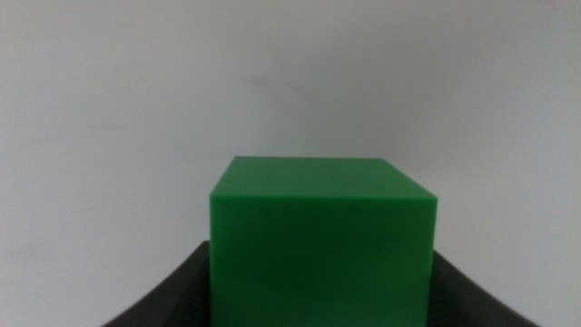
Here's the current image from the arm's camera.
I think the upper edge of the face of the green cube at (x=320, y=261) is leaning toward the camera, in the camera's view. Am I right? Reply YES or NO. YES
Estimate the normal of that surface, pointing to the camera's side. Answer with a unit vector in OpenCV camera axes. [0.02, 0.15, -0.99]
